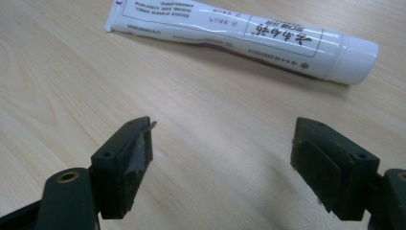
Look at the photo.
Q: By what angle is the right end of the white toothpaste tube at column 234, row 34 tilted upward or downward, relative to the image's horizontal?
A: 10° downward
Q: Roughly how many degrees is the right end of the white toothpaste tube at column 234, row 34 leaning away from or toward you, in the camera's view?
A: 21° toward me
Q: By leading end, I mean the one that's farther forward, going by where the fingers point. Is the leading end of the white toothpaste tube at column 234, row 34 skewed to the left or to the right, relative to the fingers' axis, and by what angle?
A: 67° to the left
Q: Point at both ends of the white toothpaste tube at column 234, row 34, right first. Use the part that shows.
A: column 375, row 60 and column 105, row 11
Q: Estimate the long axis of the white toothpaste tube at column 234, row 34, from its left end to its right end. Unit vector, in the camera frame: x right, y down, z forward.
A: (0.91, 0.29, -0.30)
